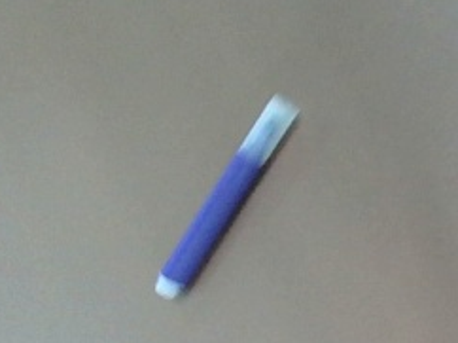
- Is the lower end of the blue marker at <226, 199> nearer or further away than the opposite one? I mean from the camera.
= further away
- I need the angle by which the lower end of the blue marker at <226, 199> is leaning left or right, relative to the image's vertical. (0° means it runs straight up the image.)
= left by 32°
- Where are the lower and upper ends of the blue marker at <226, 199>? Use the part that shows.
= <165, 298> and <287, 101>
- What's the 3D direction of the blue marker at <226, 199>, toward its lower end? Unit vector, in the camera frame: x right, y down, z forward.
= [-0.51, 0.83, 0.20]
